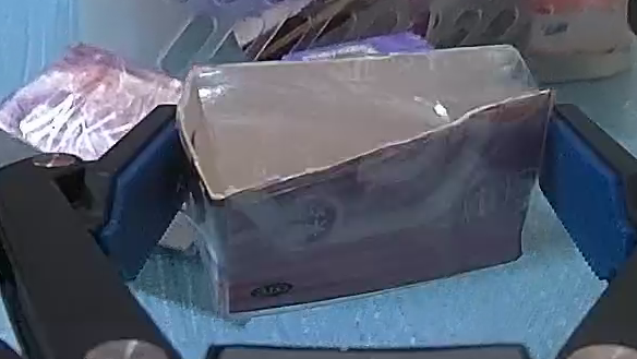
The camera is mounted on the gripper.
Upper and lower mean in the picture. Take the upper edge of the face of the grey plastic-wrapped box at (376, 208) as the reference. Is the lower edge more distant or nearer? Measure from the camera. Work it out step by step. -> Normal (right, down, forward): x=0.30, y=0.48, z=-0.83
Result: More distant.
